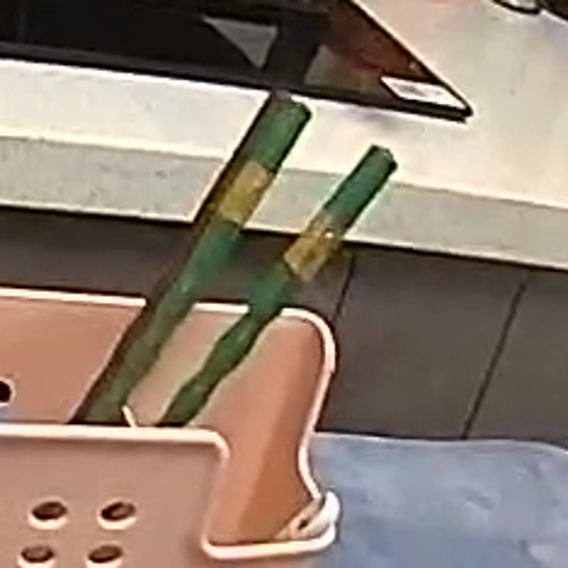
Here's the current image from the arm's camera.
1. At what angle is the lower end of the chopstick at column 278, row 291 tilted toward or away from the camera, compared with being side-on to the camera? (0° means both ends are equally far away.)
away from the camera by 6 degrees
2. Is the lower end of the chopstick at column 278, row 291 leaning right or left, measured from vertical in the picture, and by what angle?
left by 39 degrees
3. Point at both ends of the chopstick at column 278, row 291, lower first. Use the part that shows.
column 165, row 429 and column 388, row 152
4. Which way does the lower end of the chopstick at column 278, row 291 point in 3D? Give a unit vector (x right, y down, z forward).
x=-0.64, y=0.77, z=0.10
